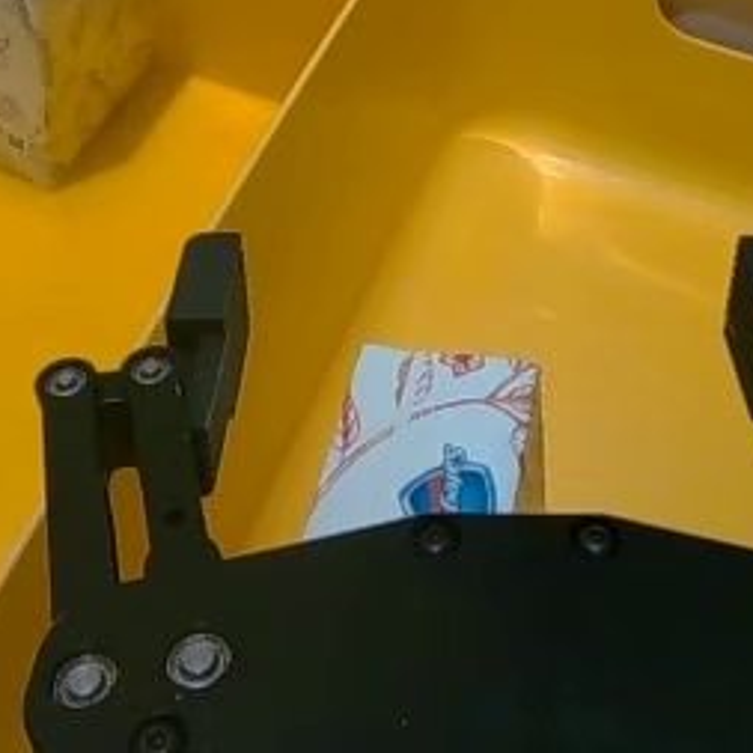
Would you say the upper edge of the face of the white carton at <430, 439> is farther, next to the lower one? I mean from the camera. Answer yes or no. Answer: Yes.
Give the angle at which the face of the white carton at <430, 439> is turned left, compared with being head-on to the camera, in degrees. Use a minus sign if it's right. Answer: 1
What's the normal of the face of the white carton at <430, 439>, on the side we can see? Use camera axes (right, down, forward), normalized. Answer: x=-0.04, y=-0.51, z=-0.86
